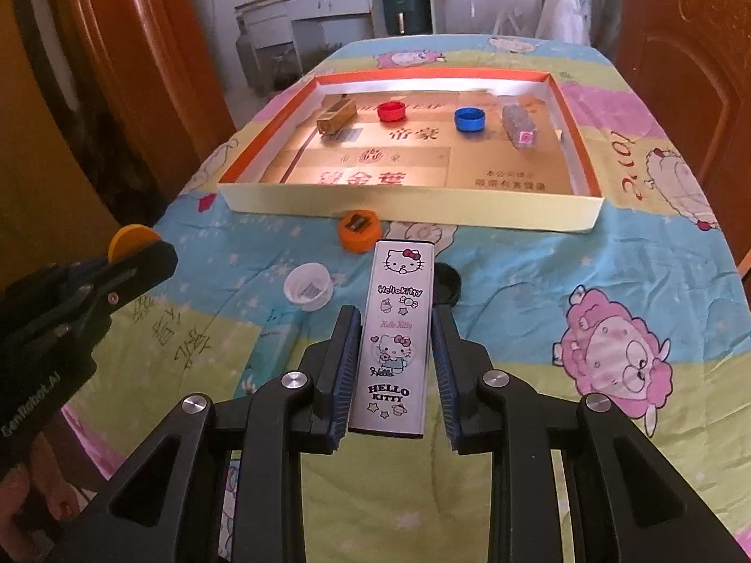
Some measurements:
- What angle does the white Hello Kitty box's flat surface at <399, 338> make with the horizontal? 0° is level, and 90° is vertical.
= 8°
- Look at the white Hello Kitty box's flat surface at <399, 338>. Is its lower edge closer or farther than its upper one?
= closer
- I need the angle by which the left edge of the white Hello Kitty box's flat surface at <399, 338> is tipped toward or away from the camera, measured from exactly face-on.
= away by 1°
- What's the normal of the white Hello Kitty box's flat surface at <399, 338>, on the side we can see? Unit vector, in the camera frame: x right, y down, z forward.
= x=-0.07, y=-0.47, z=-0.88
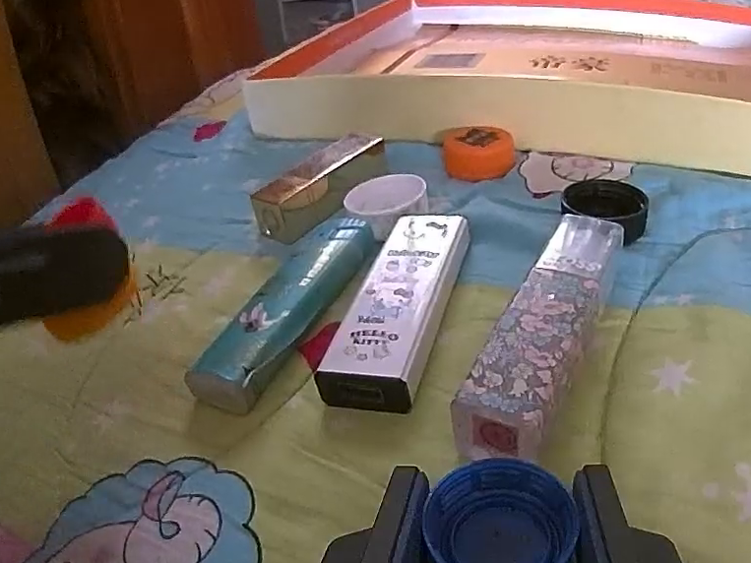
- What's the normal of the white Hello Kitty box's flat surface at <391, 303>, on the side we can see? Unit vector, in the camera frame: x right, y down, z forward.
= x=-0.18, y=-0.80, z=-0.57
